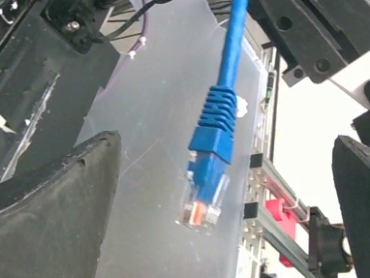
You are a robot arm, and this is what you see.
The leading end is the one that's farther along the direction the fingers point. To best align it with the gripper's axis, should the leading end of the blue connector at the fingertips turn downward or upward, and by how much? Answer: turn it down by 19 degrees
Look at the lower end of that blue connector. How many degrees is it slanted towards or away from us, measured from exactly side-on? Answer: towards by 12 degrees
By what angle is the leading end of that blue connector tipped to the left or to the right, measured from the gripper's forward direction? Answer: right by 8 degrees
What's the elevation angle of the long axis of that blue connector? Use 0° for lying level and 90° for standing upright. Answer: 10 degrees
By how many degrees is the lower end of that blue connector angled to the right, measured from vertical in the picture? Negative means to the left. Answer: -8
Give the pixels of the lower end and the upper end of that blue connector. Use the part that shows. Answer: x=201, y=228 and x=221, y=86
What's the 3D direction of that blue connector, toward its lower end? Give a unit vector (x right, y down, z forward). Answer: [-0.16, 0.96, -0.23]
